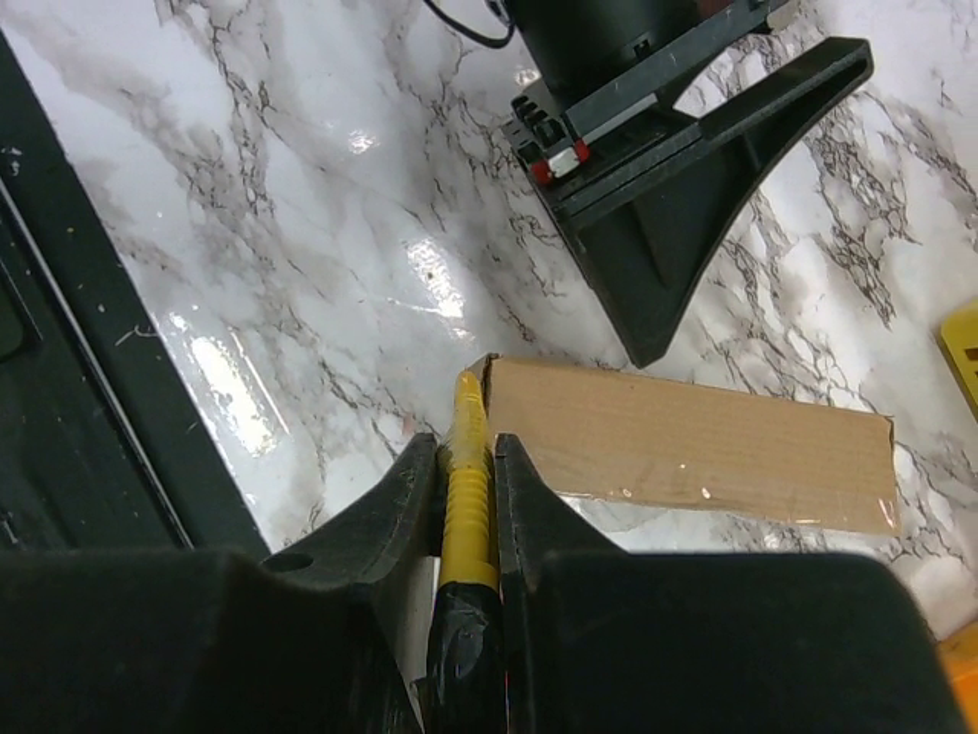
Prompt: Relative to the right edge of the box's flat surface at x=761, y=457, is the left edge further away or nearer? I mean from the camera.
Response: nearer

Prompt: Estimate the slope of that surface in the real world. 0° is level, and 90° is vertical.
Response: 9°

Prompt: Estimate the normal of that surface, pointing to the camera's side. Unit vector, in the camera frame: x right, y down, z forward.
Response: x=0.19, y=-0.18, z=-0.96

